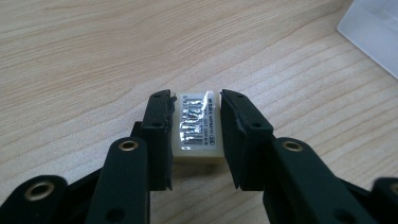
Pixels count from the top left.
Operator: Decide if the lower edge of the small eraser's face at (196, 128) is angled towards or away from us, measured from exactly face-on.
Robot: towards
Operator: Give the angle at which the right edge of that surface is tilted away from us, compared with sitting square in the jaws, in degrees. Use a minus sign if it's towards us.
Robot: 0
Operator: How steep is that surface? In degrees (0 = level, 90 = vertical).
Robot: 2 deg
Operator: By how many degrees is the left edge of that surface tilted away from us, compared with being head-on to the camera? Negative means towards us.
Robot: -6
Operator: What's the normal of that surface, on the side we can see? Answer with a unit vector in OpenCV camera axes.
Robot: x=0.10, y=-0.50, z=-0.86
